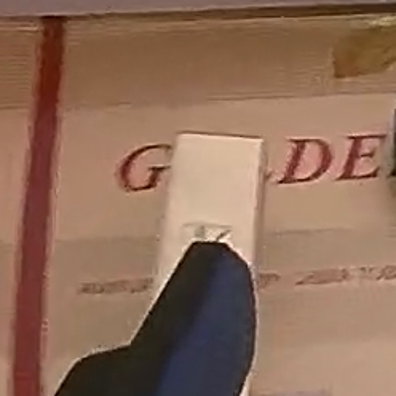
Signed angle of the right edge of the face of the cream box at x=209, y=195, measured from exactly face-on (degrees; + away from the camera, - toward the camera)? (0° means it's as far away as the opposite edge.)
-3

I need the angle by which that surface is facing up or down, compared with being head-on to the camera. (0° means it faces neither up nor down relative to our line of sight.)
35 degrees up

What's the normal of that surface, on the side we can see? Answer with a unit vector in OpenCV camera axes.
(-0.05, -0.57, -0.82)

